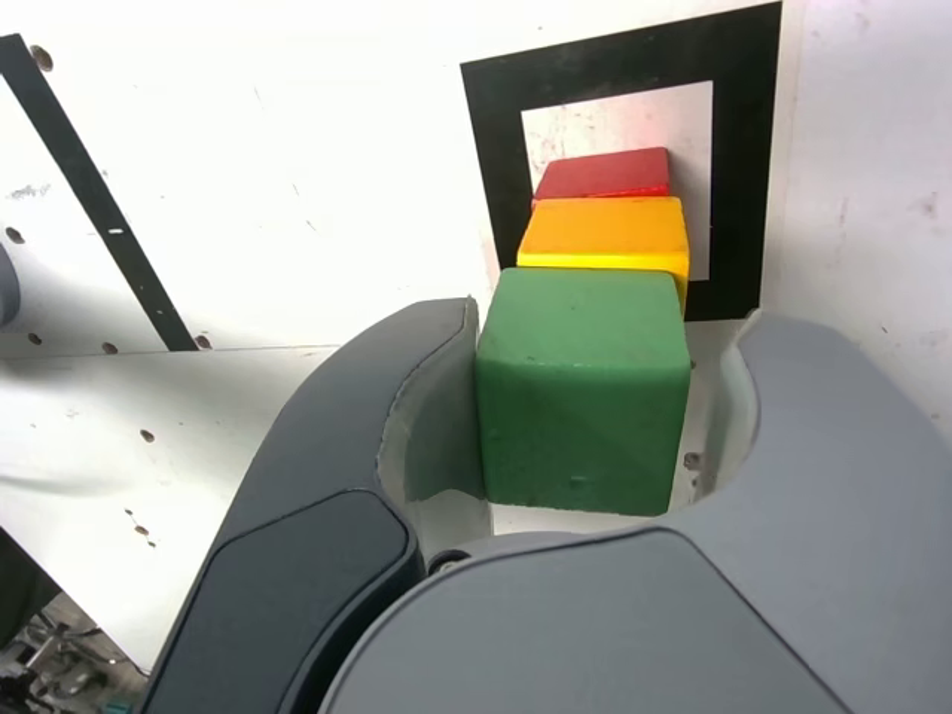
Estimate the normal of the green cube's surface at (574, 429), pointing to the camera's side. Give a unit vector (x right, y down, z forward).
[-0.15, 0.46, -0.87]
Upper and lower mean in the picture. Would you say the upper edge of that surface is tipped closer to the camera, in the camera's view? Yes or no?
yes
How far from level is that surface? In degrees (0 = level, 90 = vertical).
9 degrees
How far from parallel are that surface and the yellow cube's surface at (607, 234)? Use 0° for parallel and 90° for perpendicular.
81 degrees
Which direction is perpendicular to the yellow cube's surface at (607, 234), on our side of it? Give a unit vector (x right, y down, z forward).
[-0.12, -0.81, -0.58]
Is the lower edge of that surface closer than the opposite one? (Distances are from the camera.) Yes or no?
yes
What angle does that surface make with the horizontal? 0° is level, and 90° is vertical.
89 degrees
